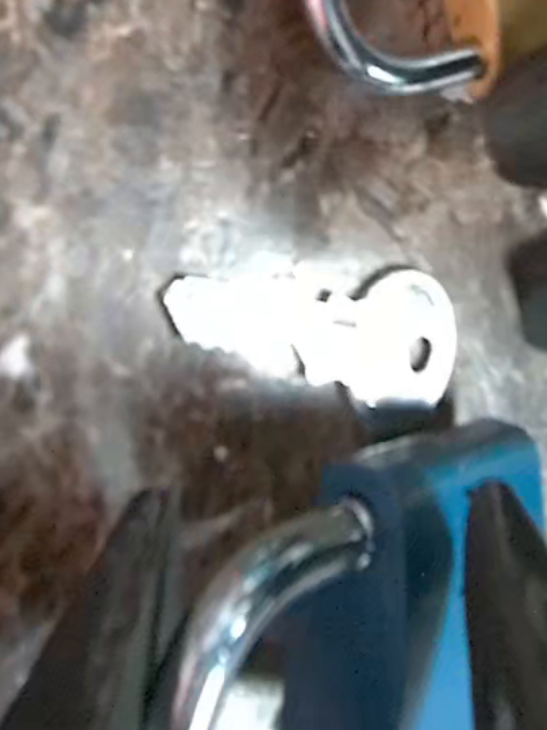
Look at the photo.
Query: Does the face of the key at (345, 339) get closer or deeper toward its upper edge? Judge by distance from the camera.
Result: Closer.
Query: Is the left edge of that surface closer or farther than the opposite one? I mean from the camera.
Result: Closer.
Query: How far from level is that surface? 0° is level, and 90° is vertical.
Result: 2 degrees.
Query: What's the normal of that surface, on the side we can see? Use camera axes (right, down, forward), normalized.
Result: (0.44, 0.22, -0.87)
